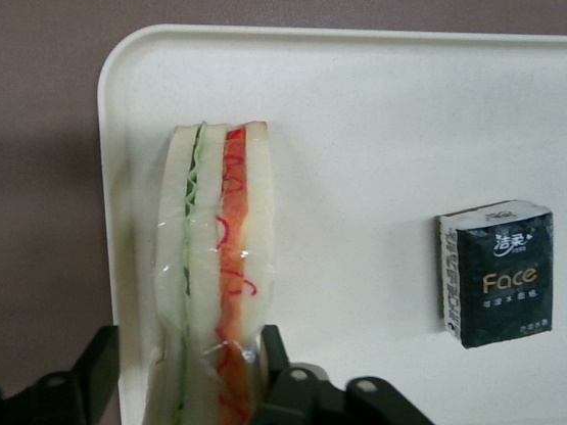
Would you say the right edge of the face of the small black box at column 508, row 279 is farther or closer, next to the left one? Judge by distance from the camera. Farther.
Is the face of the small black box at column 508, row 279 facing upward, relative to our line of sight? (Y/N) N
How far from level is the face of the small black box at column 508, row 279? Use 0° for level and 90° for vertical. 0 degrees.
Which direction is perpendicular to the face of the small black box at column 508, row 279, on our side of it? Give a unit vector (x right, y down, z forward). [0.21, 0.25, -0.95]
